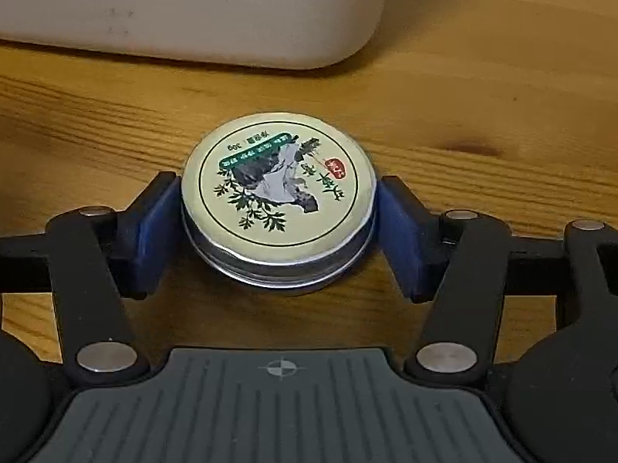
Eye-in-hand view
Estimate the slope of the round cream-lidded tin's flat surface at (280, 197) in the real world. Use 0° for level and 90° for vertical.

3 deg

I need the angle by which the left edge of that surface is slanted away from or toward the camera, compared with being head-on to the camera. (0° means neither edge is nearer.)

toward by 1 deg

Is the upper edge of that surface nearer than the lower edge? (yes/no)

no

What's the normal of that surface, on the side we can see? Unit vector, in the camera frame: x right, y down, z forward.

x=0.05, y=-0.46, z=-0.88

